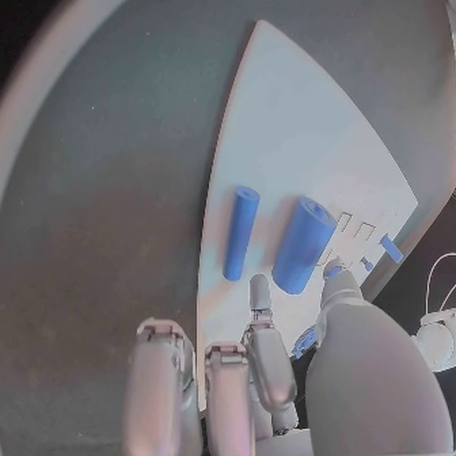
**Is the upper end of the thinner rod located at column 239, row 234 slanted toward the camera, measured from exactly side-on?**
yep

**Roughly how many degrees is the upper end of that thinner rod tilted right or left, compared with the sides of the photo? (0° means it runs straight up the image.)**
12° right

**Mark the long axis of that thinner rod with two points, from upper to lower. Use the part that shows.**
column 249, row 188 and column 230, row 280

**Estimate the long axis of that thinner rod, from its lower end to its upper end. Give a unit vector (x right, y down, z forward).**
(0.18, -0.84, -0.51)

